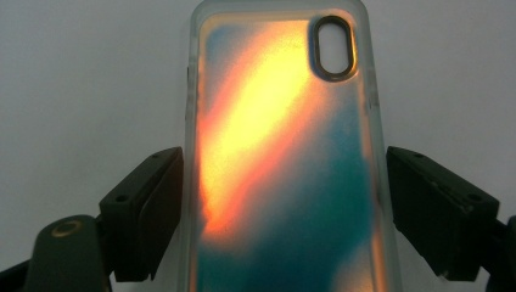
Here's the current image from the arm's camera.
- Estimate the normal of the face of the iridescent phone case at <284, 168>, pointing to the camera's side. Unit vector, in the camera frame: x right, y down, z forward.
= (-0.02, -0.22, -0.98)
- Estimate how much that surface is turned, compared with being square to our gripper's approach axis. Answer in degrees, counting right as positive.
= -1
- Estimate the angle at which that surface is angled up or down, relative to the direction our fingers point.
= 30 deg up.
